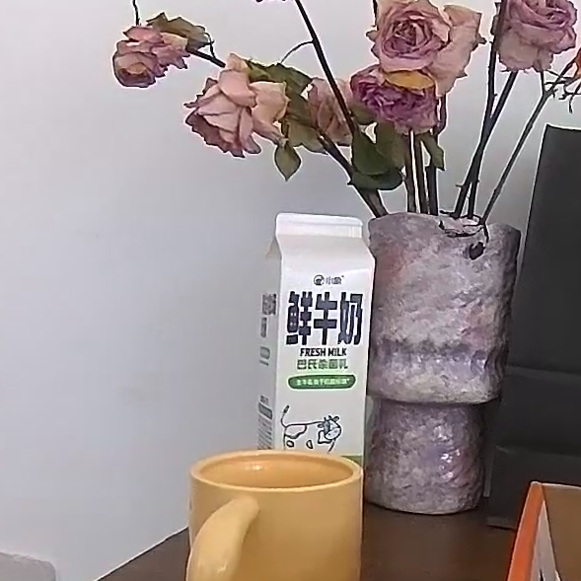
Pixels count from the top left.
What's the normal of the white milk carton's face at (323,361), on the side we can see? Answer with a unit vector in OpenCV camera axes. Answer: [0.21, -0.02, -0.98]
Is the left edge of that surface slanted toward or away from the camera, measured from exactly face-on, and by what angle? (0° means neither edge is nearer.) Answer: 15 degrees toward
